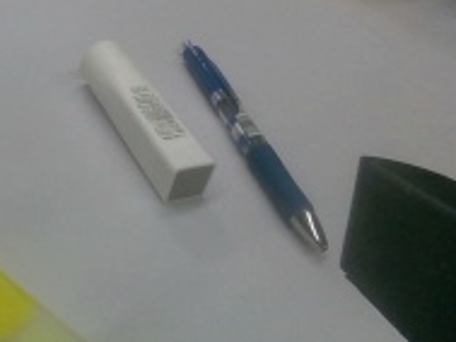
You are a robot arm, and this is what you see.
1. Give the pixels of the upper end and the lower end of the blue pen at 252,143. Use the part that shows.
186,44 and 322,251
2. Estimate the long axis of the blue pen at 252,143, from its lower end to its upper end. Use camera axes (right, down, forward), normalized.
x=-0.36, y=-0.67, z=0.64
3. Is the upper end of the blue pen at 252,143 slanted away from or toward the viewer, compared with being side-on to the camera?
away
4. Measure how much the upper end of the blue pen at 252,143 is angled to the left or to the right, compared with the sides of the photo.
33 degrees left
